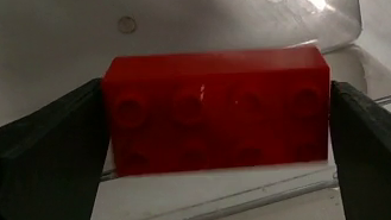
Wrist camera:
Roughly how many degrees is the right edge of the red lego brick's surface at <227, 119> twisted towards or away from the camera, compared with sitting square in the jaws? Away from the camera by 2 degrees
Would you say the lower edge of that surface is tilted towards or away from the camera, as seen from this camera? Away from the camera
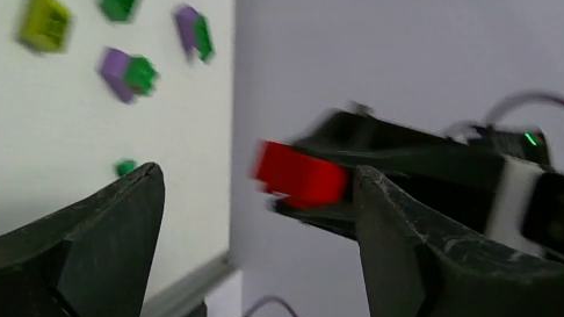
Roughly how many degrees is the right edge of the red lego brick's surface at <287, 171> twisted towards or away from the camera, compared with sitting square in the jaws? Towards the camera by 28 degrees
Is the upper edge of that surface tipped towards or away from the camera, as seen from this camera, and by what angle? Towards the camera by 3 degrees
